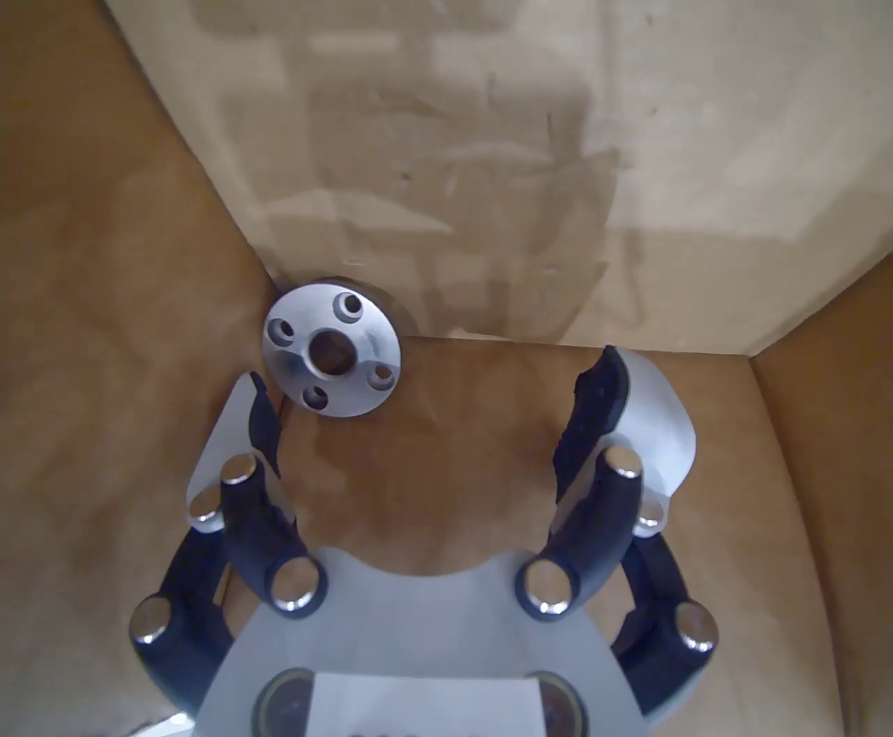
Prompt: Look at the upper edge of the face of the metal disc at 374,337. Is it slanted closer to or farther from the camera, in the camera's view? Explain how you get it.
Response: Normal (right, down, forward): (-0.01, 0.42, -0.91)
Result: Closer to the camera.

